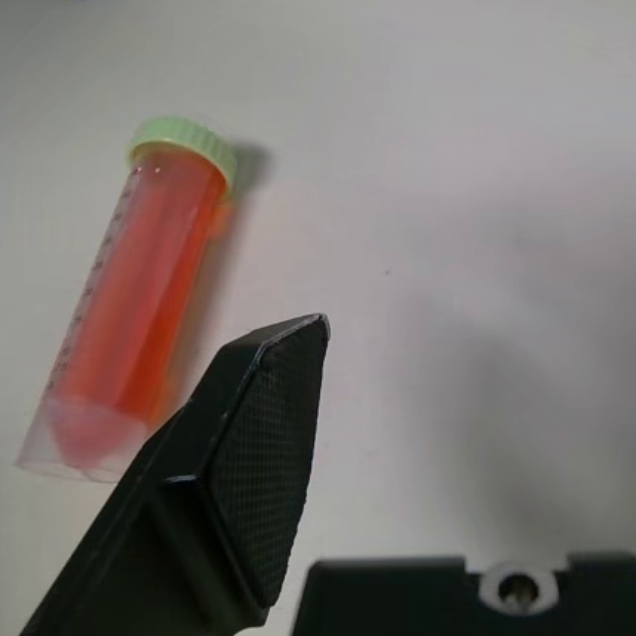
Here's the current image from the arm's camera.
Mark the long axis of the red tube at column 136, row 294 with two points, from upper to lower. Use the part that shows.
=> column 197, row 122 and column 72, row 477
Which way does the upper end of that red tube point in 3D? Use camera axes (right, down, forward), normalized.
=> (0.18, -0.90, 0.40)
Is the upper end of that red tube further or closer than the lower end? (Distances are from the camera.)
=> further
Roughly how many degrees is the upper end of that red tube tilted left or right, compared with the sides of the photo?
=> 19° right
